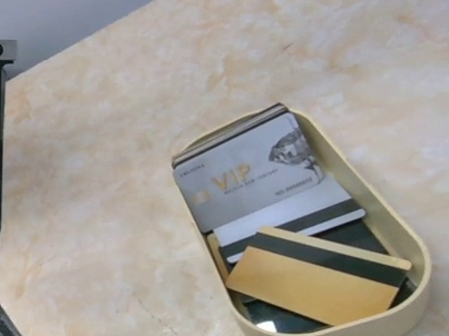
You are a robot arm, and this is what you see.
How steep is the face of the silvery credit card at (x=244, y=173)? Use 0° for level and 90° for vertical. 51 deg
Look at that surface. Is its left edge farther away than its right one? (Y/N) N
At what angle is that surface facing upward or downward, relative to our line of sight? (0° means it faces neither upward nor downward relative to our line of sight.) 5 deg downward
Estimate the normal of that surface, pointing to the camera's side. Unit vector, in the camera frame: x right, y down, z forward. [0.16, 0.07, -0.98]
